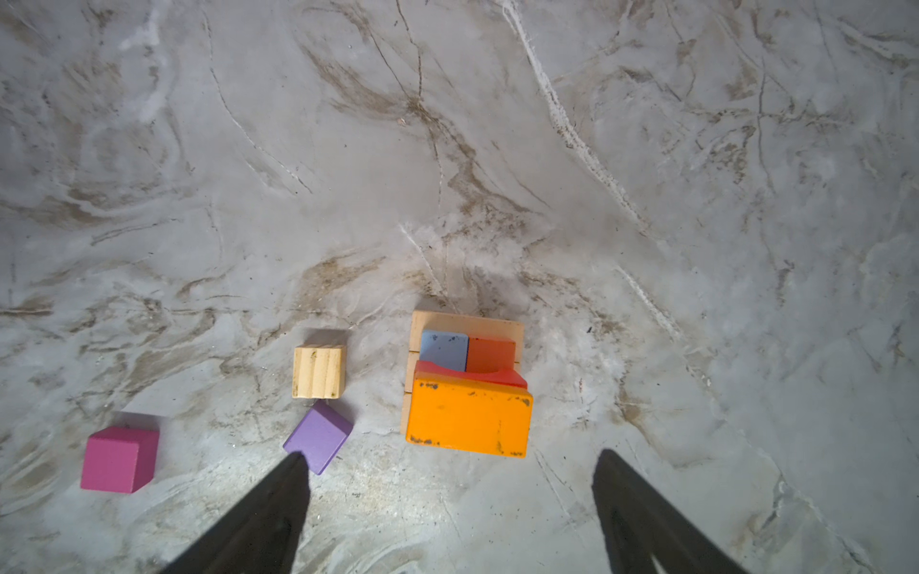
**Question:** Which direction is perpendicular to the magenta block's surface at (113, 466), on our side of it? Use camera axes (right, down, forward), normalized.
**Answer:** x=0.08, y=-0.02, z=-1.00

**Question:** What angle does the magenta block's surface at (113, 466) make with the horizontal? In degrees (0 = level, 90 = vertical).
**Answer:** 1 deg

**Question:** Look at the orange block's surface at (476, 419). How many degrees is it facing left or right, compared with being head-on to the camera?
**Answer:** 9 deg right

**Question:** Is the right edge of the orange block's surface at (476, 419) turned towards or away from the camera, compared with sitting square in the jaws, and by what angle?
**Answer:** 4 deg away from the camera

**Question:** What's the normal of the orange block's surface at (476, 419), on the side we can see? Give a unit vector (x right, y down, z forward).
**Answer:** x=0.09, y=-0.02, z=-1.00

